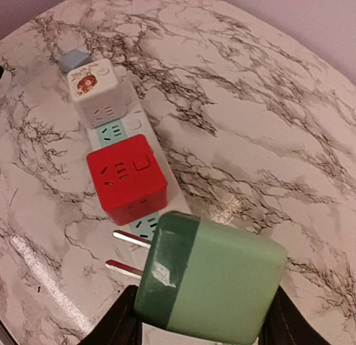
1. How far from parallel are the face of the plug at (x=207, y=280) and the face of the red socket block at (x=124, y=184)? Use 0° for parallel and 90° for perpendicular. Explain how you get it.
Normal (right, down, forward): [-0.07, -0.14, -0.99]
Other normal: [0.03, -0.40, -0.92]
Result: 17°
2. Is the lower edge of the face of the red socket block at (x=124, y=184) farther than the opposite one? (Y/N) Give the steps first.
Normal (right, down, forward): [0.03, -0.40, -0.92]
Result: N
